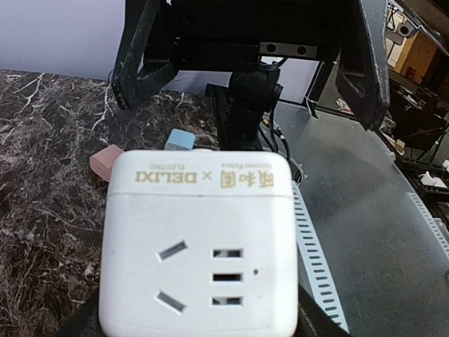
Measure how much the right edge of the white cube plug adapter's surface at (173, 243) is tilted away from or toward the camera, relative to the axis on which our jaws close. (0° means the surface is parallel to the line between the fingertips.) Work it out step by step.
Normal (right, down, forward): [0.07, -0.34, -0.94]
Line between the fingertips: [1.00, -0.02, 0.09]
Result: Toward by 1°.
